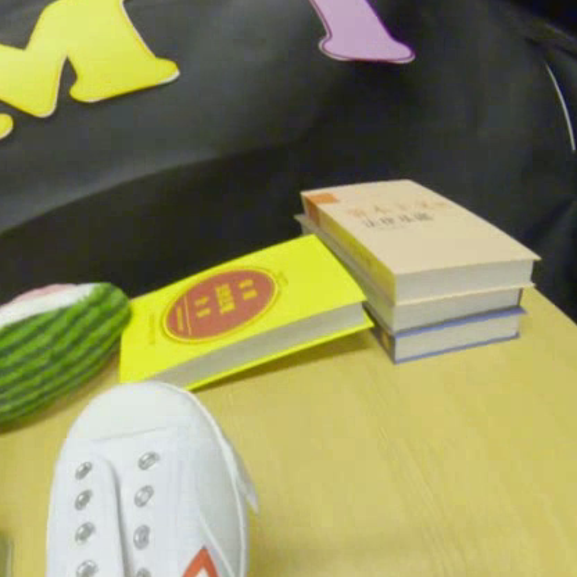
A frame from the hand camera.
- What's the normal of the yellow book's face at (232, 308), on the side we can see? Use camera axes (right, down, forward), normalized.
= x=-0.29, y=-0.78, z=-0.55
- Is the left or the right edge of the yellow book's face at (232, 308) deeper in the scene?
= left
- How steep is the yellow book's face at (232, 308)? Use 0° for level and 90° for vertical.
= 11°
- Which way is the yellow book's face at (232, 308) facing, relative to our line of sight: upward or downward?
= up
